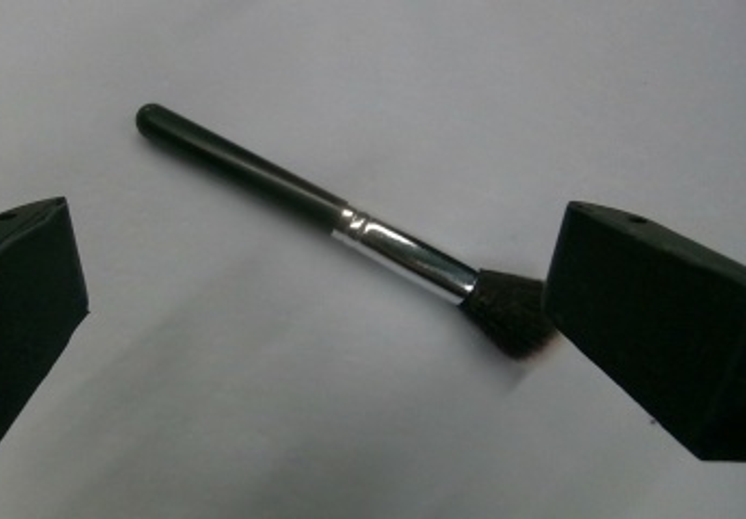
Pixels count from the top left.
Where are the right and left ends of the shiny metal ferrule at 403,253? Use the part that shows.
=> 472,289 and 338,219
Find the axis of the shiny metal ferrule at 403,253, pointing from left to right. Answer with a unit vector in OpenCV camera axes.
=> (0.88, 0.47, 0.05)
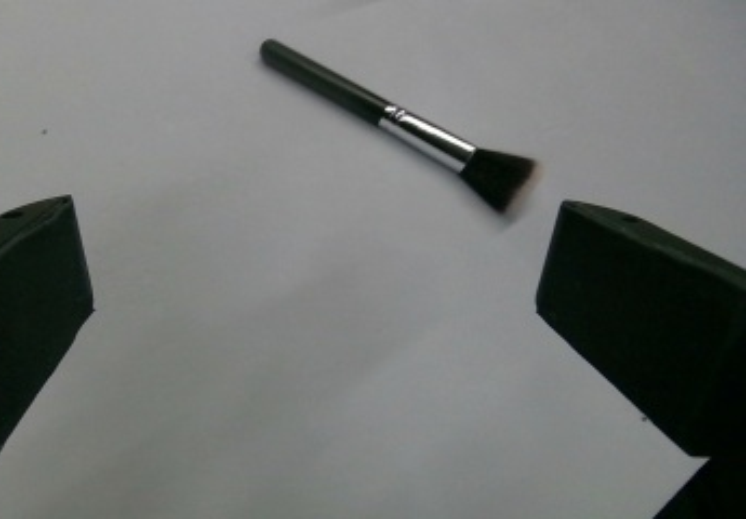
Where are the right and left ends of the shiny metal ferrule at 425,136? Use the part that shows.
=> 468,160 and 383,113
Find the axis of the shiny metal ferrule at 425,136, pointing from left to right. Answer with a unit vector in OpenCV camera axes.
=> (0.84, 0.53, -0.06)
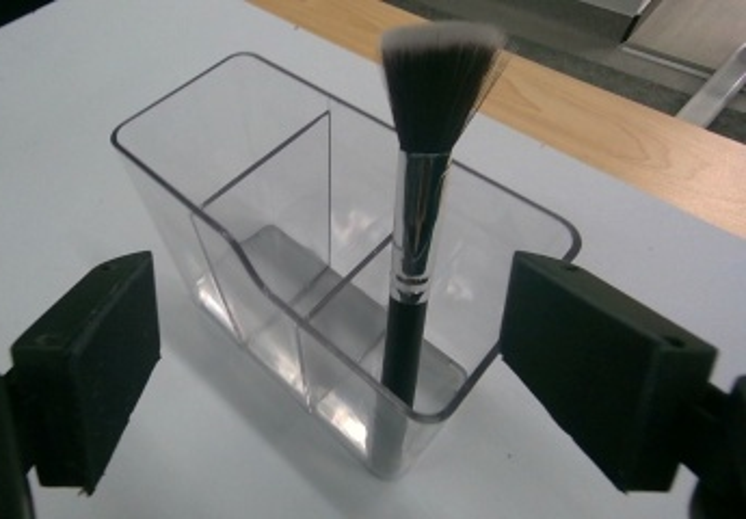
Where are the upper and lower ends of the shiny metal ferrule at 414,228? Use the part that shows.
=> 421,153 and 407,302
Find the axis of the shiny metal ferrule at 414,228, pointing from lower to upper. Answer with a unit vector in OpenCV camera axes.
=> (0.04, -0.84, -0.54)
